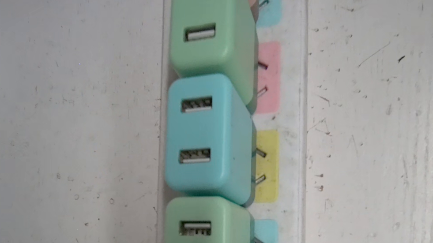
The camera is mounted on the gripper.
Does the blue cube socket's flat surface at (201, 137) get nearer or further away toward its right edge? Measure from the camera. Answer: nearer
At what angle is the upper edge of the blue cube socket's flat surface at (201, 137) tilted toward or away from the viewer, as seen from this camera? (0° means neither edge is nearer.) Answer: away from the viewer by 21 degrees
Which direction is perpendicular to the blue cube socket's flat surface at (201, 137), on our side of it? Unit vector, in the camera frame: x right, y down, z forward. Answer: (-0.29, -0.38, -0.88)
